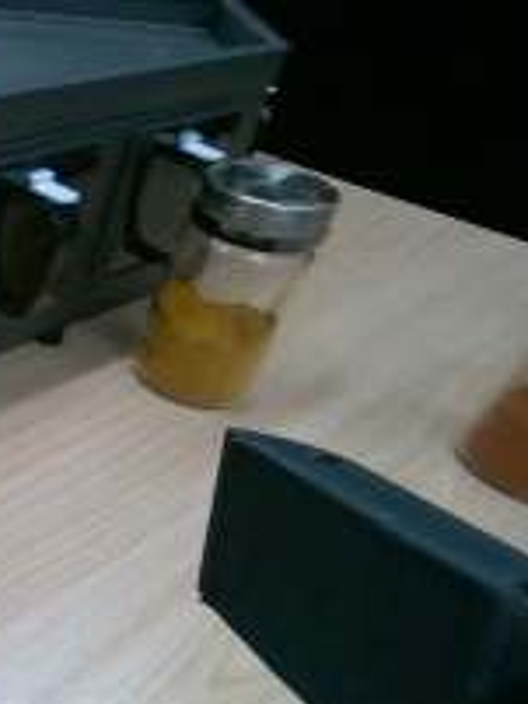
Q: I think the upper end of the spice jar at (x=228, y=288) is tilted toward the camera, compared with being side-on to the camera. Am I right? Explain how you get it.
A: Ends: upper (x=281, y=163); lower (x=180, y=402)
Axis, lower to upper (right, down, forward): x=0.34, y=-0.84, z=-0.42
Result: Yes
